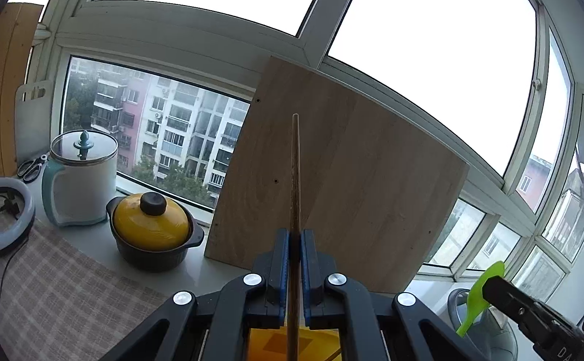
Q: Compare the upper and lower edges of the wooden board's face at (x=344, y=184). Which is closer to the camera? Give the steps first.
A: Normal (right, down, forward): [0.12, 0.28, -0.95]
Result: upper
